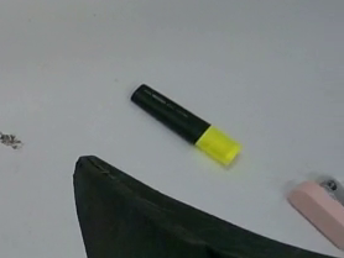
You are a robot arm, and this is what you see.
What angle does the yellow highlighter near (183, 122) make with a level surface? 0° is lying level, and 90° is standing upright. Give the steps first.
Ends: left (135, 90); right (235, 157)
Axis, right to left (right, down, forward): x=-0.80, y=-0.60, z=0.06
Up: x=0.39, y=-0.57, z=-0.72
Result: 1 degree.
